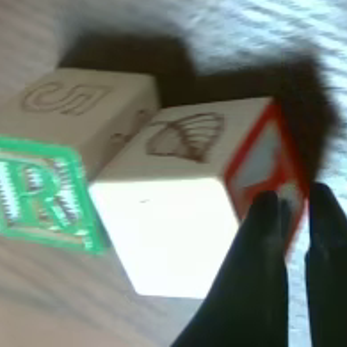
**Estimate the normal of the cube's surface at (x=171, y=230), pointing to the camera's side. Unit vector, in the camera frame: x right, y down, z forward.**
x=-0.44, y=0.56, z=-0.70

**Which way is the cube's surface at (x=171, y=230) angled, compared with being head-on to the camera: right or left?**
Left.

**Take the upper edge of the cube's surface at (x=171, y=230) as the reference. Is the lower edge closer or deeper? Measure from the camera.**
Deeper.

